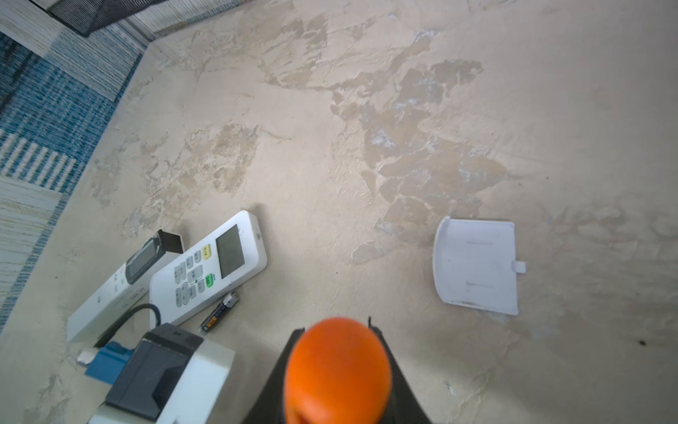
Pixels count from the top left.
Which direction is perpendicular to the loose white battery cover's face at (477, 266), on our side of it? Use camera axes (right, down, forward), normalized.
[-0.35, -0.30, -0.89]
